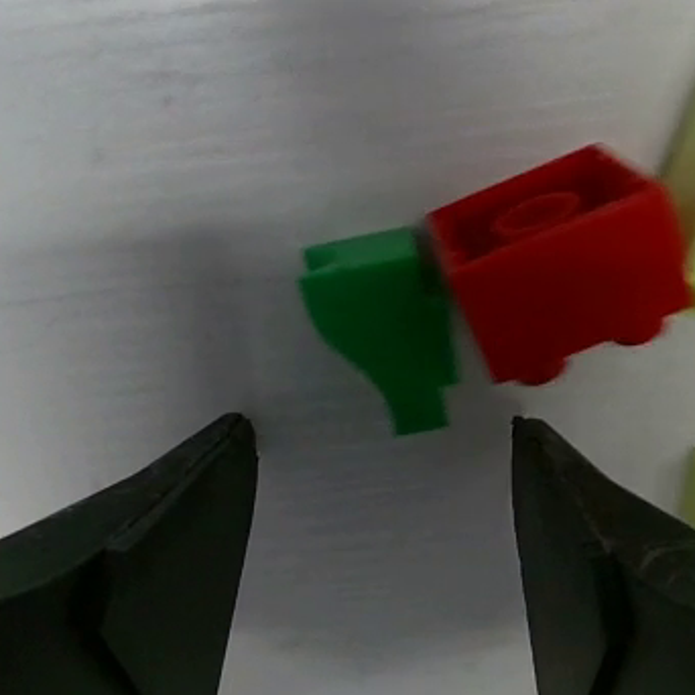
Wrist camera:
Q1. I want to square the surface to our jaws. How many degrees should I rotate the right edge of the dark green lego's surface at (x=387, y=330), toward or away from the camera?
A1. turn it toward the camera by 5°

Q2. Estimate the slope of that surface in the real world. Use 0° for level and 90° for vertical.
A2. 2°

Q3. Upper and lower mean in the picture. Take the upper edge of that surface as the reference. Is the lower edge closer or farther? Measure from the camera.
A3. farther

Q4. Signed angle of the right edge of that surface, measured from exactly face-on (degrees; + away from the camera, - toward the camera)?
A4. 3

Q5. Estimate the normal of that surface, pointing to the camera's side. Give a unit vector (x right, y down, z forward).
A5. x=0.01, y=0.45, z=-0.89

